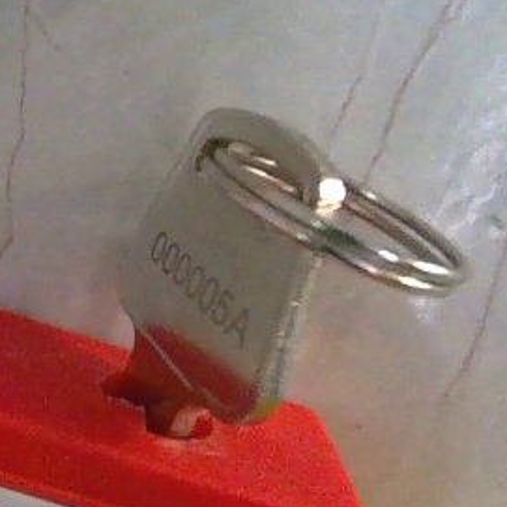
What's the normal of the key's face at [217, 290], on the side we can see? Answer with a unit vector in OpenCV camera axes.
(-0.65, -0.14, -0.75)
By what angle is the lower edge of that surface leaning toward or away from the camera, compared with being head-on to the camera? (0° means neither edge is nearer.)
9° toward the camera
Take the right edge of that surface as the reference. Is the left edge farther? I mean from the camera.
yes
